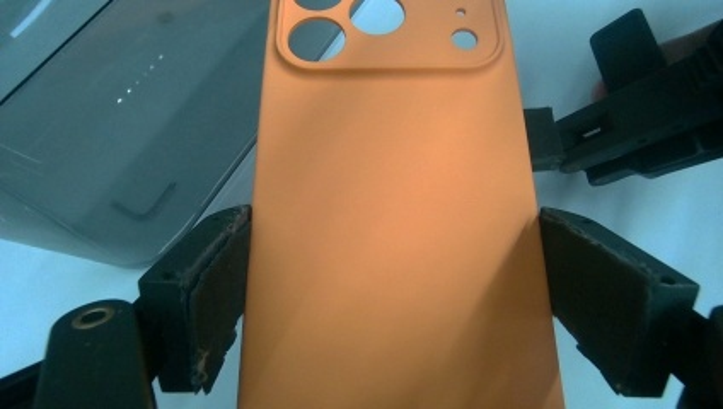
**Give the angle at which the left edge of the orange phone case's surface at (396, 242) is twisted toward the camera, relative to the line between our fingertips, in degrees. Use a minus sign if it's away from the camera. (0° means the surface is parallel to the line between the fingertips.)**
1

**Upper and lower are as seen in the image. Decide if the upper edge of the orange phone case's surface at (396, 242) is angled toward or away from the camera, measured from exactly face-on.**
Away from the camera

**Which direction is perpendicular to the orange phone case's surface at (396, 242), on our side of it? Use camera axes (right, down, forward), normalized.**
[0.02, -0.24, -0.97]

